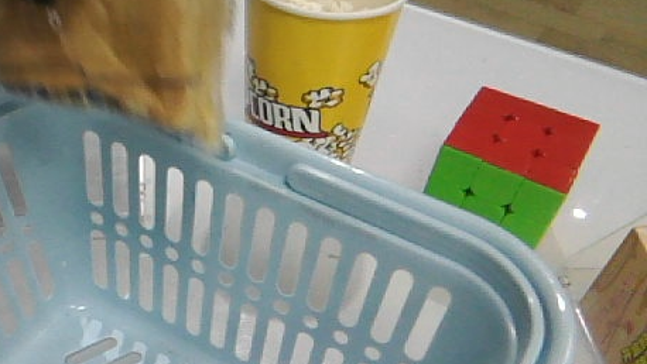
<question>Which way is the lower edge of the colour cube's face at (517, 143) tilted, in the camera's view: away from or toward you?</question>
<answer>Toward.</answer>
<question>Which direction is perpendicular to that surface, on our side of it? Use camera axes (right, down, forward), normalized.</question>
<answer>[0.15, -0.74, -0.65]</answer>
